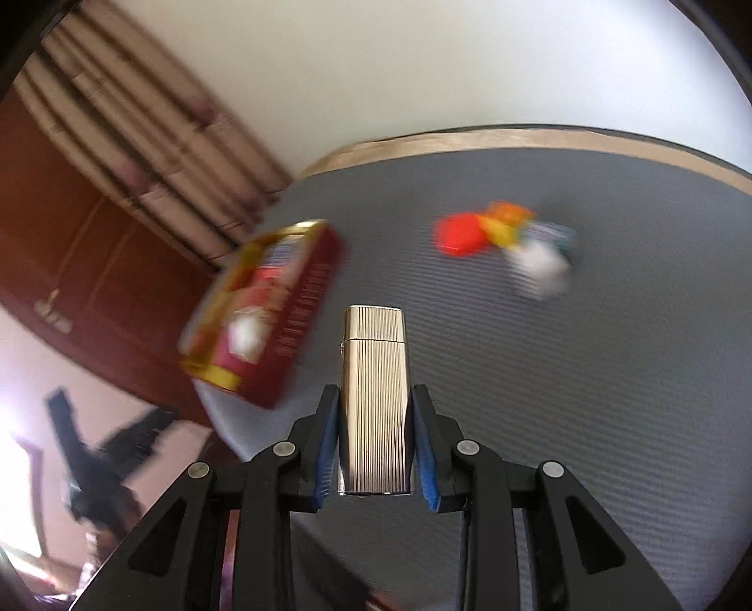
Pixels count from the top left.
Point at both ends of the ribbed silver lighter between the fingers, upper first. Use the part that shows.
[374, 305] and [378, 495]
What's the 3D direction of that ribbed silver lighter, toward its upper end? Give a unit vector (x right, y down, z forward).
x=-0.02, y=-0.86, z=0.51
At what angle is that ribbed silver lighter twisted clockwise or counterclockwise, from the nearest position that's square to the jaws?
Counterclockwise by 1 degree.
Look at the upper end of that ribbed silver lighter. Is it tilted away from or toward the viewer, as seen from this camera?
Away from the viewer.
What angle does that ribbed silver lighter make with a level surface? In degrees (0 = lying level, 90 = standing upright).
8 degrees.
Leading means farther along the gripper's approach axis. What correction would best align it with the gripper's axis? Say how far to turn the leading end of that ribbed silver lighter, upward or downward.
Turn it downward by 47 degrees.
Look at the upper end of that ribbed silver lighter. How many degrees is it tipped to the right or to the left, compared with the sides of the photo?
To the left by 1 degree.
